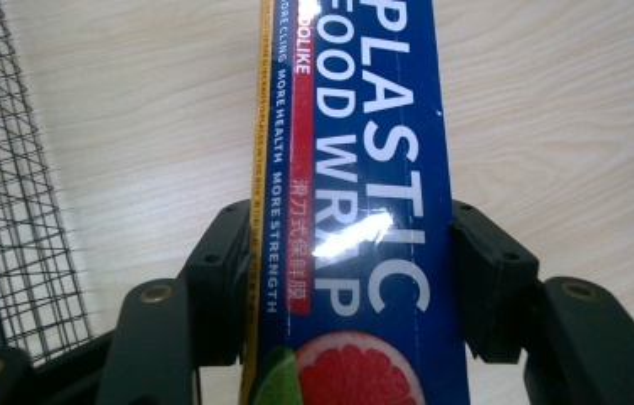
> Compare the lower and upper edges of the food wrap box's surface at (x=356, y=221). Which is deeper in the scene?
upper
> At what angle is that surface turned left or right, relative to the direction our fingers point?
right by 13 degrees
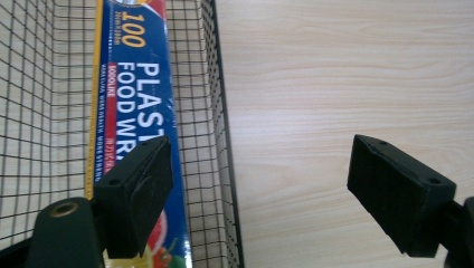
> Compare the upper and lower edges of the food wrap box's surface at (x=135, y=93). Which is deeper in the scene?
upper
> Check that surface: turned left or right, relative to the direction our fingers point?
right
